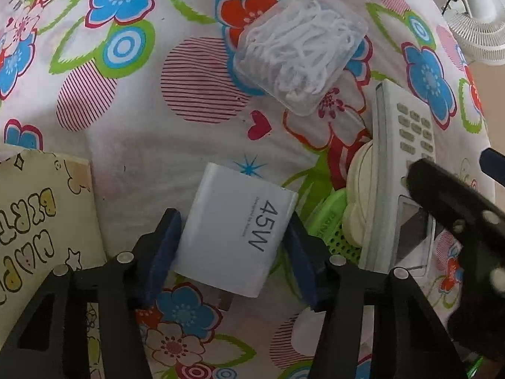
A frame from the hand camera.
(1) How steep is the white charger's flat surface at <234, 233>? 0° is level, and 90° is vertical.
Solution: 3°.
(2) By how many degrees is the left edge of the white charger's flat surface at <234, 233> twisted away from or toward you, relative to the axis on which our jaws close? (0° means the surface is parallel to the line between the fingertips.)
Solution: Away from me by 1°.
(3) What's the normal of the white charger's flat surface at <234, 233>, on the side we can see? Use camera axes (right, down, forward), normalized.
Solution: [0.10, -0.04, -0.99]
